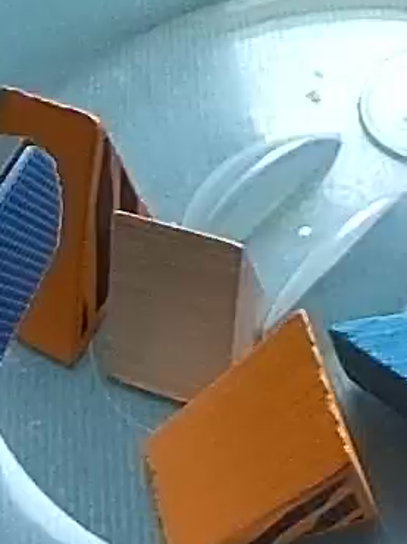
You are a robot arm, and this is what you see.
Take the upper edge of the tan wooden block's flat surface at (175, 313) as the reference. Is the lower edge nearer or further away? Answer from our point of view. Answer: further away
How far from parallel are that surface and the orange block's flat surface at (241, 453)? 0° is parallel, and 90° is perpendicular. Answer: 37 deg
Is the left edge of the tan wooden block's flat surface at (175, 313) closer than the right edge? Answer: no
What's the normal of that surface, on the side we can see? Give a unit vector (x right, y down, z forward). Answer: (-0.40, 0.22, -0.89)
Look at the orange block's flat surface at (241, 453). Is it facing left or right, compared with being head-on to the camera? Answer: left
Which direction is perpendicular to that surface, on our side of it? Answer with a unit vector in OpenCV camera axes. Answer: (-0.83, -0.09, -0.55)
